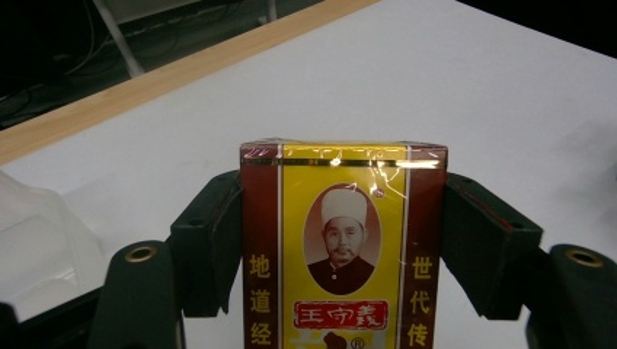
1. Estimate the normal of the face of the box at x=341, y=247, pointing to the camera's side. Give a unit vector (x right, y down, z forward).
[-0.01, 0.13, -0.99]
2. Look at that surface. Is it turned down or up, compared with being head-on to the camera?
down
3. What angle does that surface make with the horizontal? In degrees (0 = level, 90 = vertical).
45°
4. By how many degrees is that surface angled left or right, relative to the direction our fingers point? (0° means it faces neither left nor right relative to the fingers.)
left by 1°
